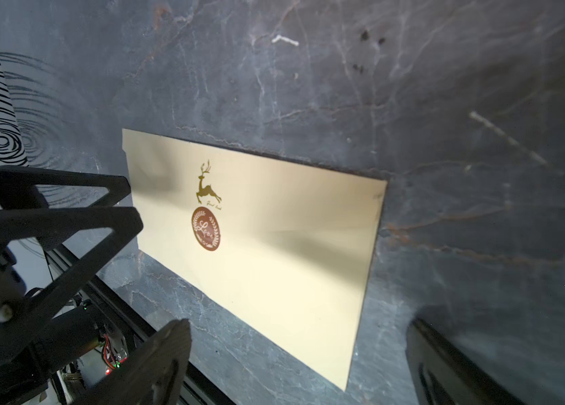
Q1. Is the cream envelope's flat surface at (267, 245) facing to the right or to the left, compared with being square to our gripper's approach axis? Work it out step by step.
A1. Normal (right, down, forward): (-0.58, 0.23, -0.78)
Fingers: (0.07, -0.45, 0.89)
Result: left

